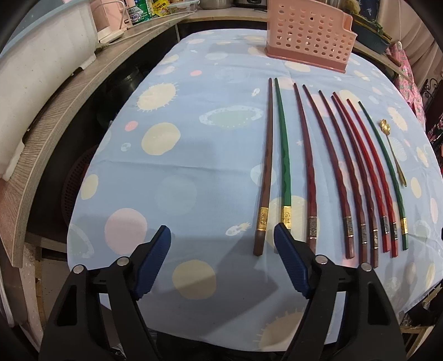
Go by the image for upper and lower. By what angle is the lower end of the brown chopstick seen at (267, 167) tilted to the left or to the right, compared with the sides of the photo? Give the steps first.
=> Ends: lower (257, 256); upper (269, 78)
Result: 4° left
